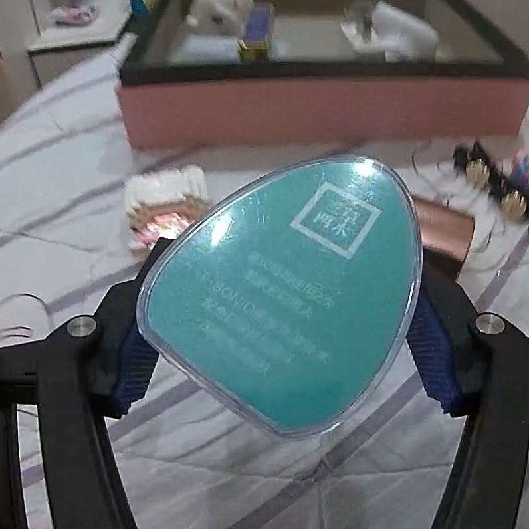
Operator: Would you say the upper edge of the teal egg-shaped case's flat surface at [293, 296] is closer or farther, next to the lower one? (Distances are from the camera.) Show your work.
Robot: Normal (right, down, forward): [-0.02, -0.40, -0.91]
Result: farther
